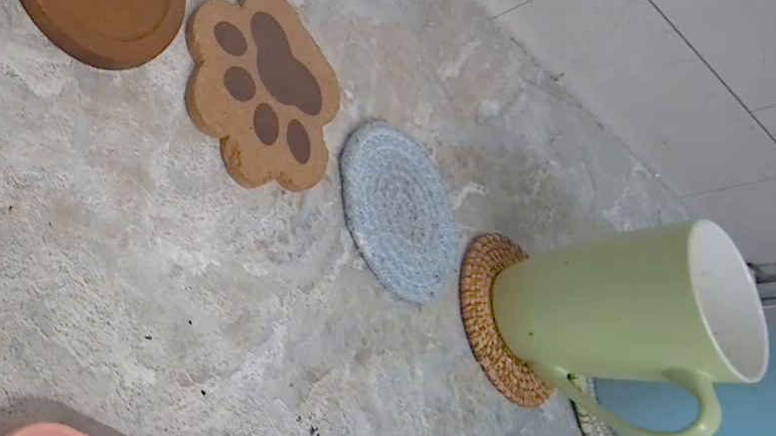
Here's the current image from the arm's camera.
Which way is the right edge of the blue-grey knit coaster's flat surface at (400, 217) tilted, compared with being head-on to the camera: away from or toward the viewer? Away
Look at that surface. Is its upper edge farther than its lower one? Yes
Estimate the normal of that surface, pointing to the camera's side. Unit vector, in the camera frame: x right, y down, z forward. [0.83, -0.23, -0.51]
